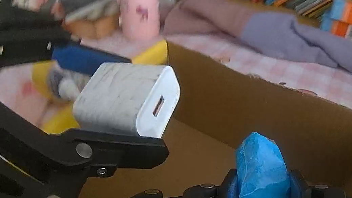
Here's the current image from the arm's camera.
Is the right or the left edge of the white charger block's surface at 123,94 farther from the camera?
Left
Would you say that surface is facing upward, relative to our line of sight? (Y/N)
Y
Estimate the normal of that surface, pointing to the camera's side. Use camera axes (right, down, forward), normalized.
x=-0.25, y=-0.63, z=-0.74
